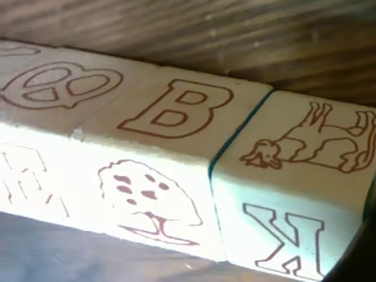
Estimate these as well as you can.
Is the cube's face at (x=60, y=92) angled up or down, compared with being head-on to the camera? Up.
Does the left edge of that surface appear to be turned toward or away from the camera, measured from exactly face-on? Away.
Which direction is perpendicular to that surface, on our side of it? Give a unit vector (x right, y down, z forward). [-0.25, -0.72, -0.64]
